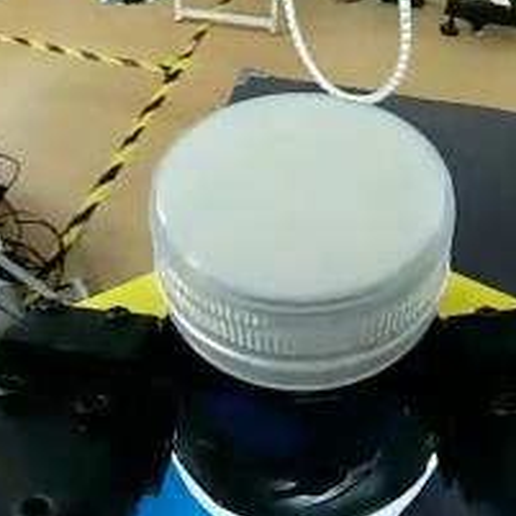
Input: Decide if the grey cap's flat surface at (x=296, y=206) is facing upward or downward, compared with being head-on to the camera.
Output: Up.
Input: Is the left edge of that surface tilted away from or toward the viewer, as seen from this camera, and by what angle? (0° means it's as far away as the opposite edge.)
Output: 1° away.
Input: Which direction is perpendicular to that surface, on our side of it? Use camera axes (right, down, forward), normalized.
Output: [-0.08, -0.51, -0.85]
